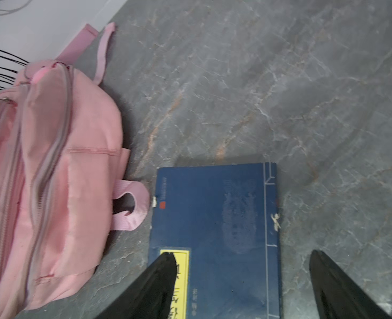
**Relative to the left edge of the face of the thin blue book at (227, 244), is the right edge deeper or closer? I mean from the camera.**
Closer.

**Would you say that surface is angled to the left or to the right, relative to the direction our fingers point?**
Left.

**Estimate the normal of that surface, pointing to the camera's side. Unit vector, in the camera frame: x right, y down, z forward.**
(-0.52, -0.19, -0.83)

